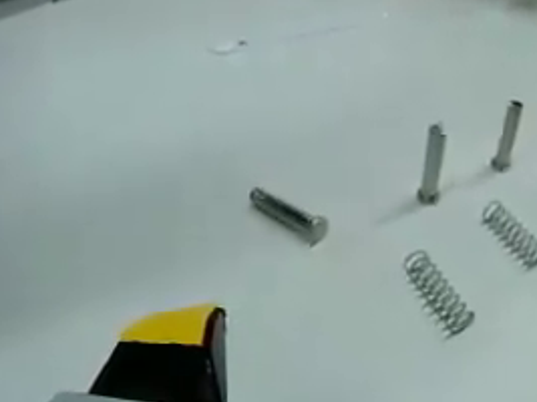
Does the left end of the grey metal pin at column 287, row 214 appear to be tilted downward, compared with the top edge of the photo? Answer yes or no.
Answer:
no
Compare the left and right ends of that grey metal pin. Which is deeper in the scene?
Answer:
the left end
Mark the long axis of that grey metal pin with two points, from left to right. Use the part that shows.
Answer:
column 250, row 193 and column 325, row 235
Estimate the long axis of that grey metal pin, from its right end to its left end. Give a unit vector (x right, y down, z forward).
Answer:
(-0.71, -0.40, 0.58)
